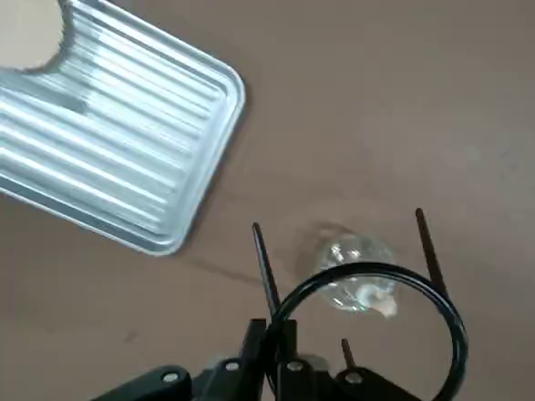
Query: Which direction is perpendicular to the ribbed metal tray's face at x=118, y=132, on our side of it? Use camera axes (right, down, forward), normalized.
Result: (-0.03, 0.19, -0.98)
